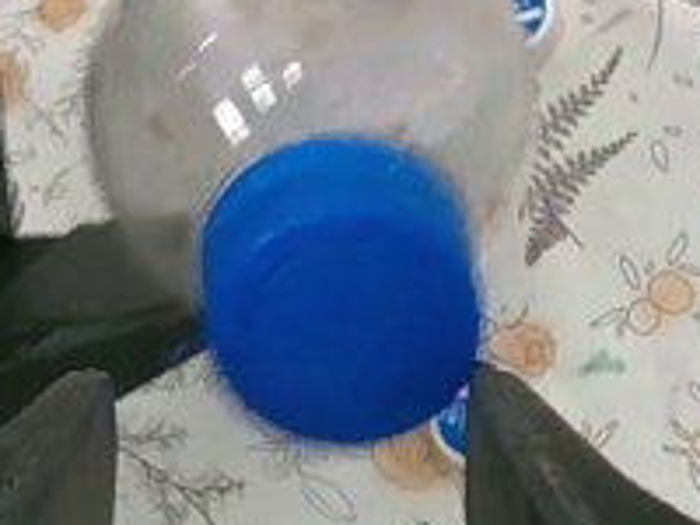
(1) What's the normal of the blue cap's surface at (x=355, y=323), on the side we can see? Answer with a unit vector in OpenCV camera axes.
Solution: x=0.11, y=0.40, z=-0.91
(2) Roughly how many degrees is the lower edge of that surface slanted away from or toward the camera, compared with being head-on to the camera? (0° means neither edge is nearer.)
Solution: away by 26 degrees
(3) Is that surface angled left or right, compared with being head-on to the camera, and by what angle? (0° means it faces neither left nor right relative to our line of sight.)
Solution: right by 7 degrees
